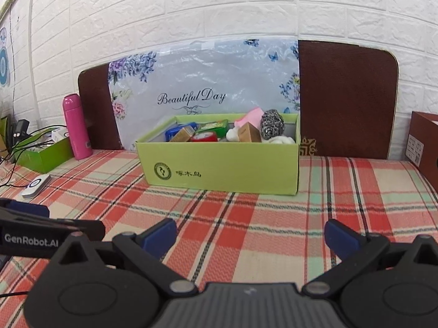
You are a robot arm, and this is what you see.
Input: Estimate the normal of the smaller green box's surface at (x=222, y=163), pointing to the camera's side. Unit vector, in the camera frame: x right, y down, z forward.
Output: x=-0.30, y=0.49, z=-0.82
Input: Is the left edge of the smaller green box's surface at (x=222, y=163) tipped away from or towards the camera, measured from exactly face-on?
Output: away
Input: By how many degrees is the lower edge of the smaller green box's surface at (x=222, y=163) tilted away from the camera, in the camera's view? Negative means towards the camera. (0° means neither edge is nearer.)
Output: 30
